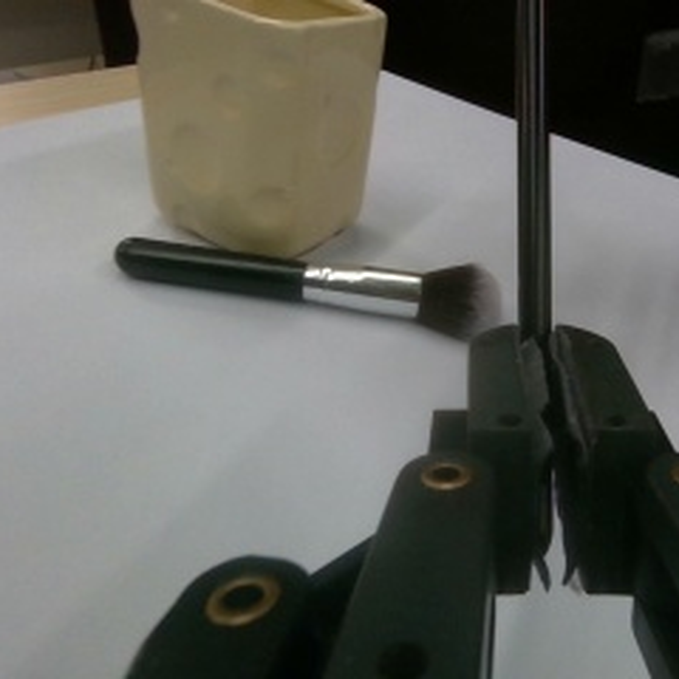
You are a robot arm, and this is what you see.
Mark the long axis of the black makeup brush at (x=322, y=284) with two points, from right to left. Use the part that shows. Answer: (x=500, y=310) and (x=116, y=254)
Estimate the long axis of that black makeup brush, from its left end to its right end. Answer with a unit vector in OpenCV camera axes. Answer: [0.99, 0.14, -0.10]
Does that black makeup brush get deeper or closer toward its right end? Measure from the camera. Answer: closer
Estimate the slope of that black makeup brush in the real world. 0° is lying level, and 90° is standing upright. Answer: 3°
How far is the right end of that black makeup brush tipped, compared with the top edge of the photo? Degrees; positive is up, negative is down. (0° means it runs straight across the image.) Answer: -8
